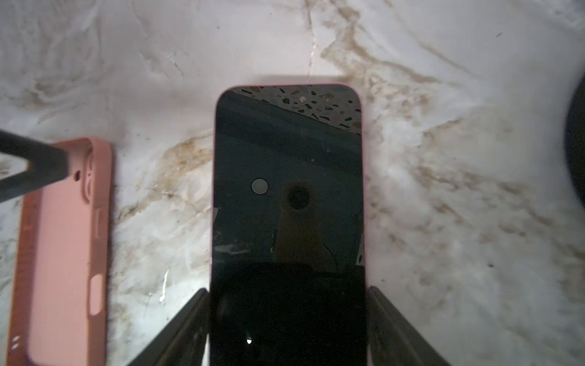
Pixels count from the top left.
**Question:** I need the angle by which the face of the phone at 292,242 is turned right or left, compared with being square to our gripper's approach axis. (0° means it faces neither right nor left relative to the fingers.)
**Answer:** left by 2°

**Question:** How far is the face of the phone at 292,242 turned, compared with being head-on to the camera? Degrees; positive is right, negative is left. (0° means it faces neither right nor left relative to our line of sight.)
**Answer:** -1

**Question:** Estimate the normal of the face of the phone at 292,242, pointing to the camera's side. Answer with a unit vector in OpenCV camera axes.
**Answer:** (-0.01, -0.10, -0.99)

